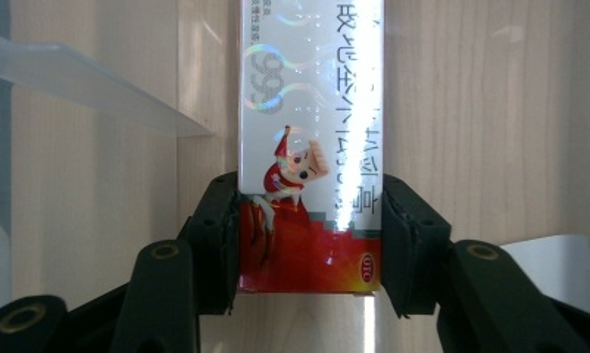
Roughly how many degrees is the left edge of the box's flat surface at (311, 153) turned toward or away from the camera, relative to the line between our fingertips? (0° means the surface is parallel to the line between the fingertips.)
Away from the camera by 3°
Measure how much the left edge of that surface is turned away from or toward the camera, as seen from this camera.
Toward the camera by 4°
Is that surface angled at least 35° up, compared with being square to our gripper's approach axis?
No
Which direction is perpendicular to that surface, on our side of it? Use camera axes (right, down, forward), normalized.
x=0.01, y=0.02, z=-1.00
